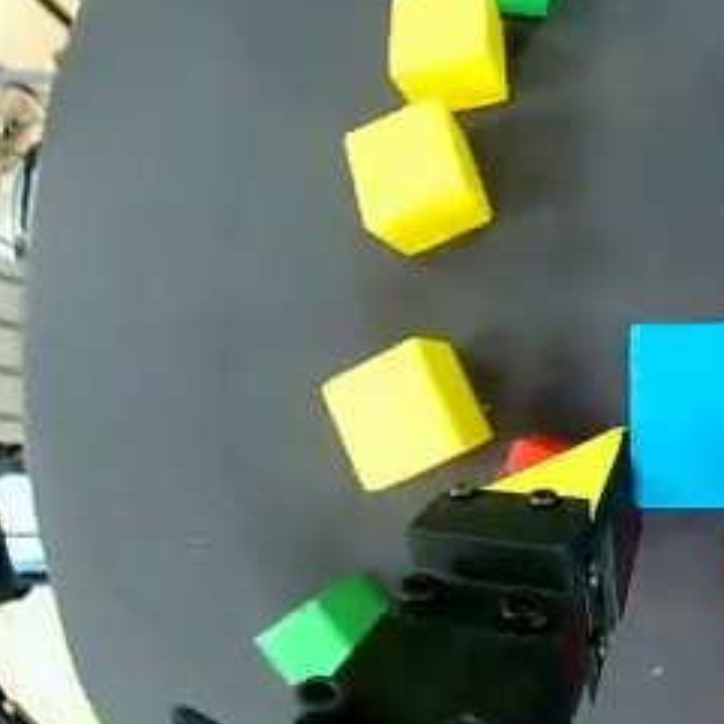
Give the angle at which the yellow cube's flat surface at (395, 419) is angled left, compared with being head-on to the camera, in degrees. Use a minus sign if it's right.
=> 23
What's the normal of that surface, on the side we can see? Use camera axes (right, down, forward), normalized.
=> [-0.43, -0.06, -0.90]
